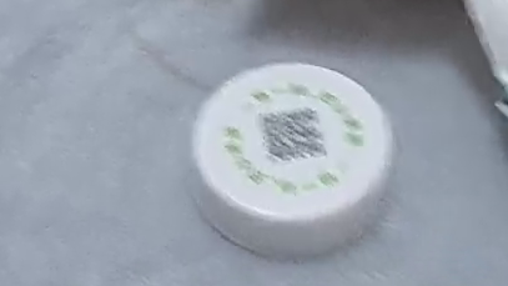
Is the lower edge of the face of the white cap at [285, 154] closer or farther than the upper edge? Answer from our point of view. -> Closer.
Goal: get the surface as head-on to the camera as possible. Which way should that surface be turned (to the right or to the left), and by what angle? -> Turn it 2° right.
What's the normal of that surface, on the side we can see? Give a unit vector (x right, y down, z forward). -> (-0.06, -0.59, -0.81)
